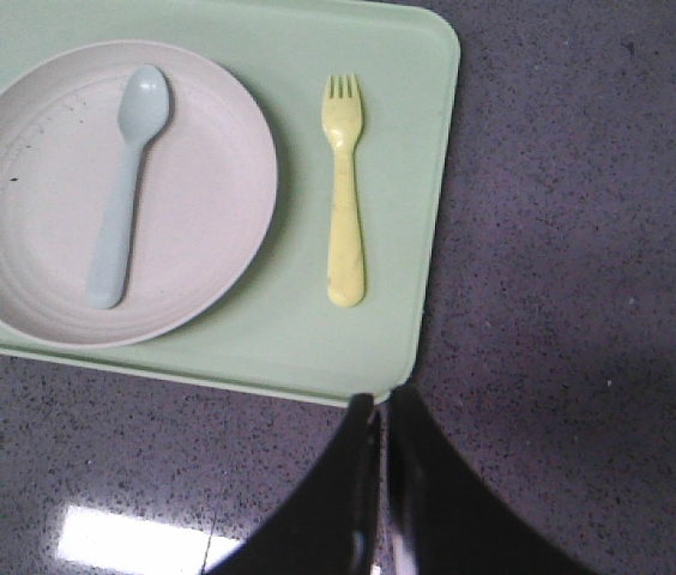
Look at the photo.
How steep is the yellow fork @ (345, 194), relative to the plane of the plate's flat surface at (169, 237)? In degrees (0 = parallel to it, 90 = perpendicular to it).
2 degrees
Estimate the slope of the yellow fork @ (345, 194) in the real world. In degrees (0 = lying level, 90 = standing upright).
1 degree
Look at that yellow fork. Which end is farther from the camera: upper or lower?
Upper
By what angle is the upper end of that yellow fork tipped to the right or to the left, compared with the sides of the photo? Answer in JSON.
{"direction": "left", "degrees": 1}
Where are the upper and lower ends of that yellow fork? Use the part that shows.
(342, 74) and (346, 306)
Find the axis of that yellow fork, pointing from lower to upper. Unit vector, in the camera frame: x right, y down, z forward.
(-0.01, -0.97, 0.23)
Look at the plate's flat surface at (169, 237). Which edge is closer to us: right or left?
Right
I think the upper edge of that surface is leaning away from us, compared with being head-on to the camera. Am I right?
Yep
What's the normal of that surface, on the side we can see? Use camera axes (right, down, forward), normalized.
(-0.10, -0.26, -0.96)
